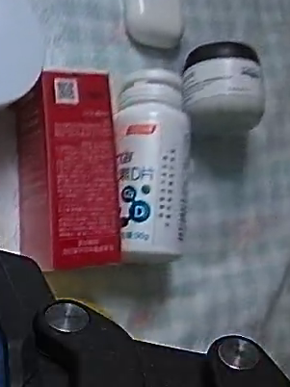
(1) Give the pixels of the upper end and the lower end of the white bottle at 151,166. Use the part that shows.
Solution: 146,69 and 151,262
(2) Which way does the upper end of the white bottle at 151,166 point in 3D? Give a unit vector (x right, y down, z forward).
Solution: x=-0.03, y=-0.97, z=0.24
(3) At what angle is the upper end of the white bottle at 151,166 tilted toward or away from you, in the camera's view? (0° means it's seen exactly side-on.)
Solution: 17 deg away.
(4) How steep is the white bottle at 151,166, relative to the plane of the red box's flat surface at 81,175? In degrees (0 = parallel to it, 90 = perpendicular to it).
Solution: 6 deg.
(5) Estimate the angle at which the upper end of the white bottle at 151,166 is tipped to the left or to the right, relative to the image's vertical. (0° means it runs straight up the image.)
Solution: 2 deg left.
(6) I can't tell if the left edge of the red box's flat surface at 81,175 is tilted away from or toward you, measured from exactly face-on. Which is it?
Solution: Toward.
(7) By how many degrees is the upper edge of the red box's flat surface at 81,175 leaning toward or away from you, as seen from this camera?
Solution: 9 deg away.
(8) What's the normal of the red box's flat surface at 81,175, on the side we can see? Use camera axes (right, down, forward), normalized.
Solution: x=0.56, y=-0.11, z=-0.82
